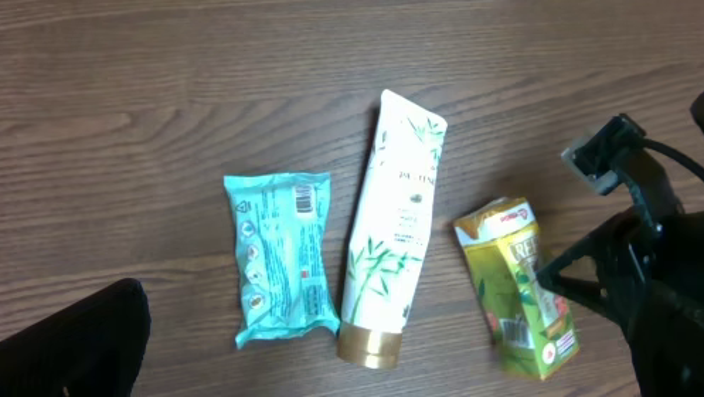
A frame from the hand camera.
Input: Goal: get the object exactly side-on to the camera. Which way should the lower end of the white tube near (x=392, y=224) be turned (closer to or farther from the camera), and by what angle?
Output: turn it farther from the camera by 7 degrees
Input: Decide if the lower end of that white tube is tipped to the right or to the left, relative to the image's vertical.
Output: left
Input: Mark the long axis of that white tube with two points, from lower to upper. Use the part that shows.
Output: (x=365, y=366) and (x=417, y=95)
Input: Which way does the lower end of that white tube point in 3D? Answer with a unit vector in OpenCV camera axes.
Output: (-0.21, 0.97, -0.15)
